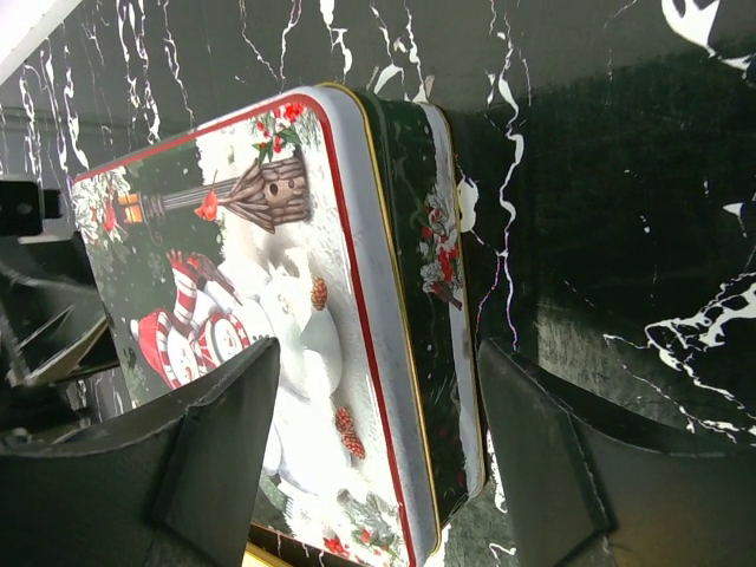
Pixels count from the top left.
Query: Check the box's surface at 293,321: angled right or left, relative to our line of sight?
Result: Left
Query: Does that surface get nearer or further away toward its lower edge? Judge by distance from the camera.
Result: Further away
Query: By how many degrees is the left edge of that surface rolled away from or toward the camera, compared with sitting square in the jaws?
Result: 32° away from the camera
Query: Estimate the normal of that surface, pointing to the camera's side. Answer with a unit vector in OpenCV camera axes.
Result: (-0.54, 0.28, -0.80)
